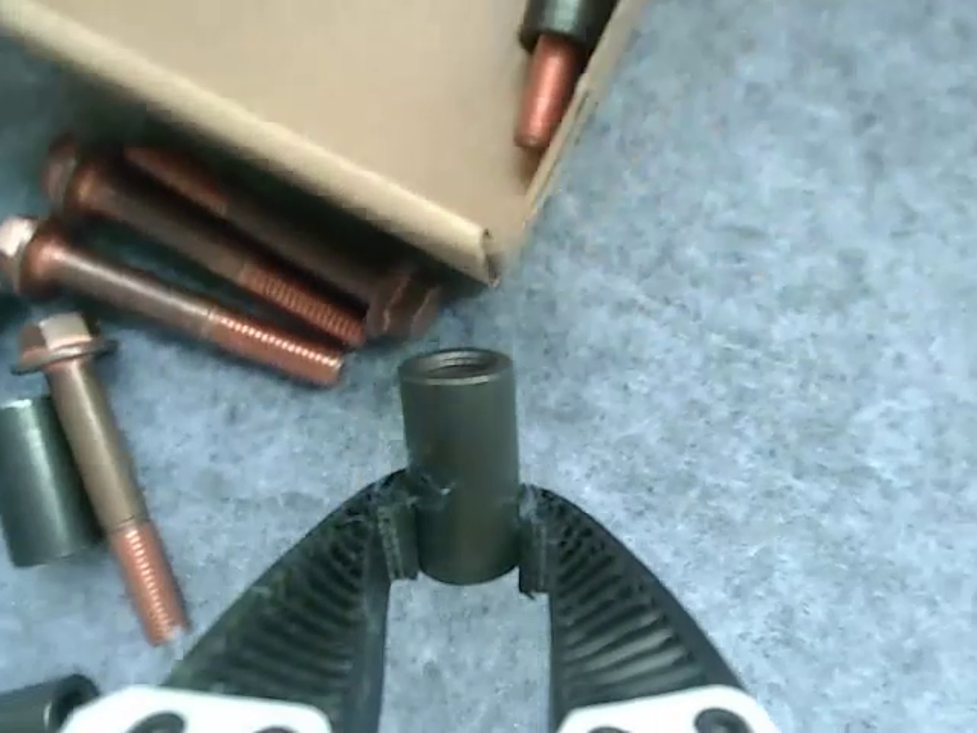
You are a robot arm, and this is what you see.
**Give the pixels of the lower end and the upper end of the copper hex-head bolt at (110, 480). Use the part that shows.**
(172, 639) and (49, 317)

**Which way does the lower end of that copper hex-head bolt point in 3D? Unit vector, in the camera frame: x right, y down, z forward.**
(0.26, 0.95, 0.16)

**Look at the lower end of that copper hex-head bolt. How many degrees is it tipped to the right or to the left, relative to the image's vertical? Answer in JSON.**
{"direction": "right", "degrees": 21}

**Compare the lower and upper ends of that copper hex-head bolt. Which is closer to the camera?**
the upper end

